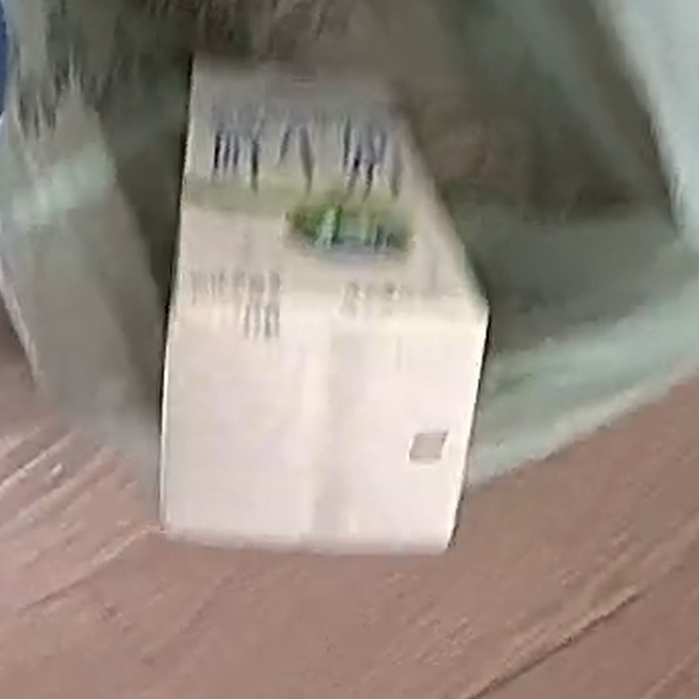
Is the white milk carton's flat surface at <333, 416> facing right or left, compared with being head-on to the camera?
Right
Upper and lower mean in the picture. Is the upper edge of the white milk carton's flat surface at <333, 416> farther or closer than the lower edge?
Closer
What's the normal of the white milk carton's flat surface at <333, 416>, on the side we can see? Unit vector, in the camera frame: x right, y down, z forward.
[0.14, 0.47, -0.87]
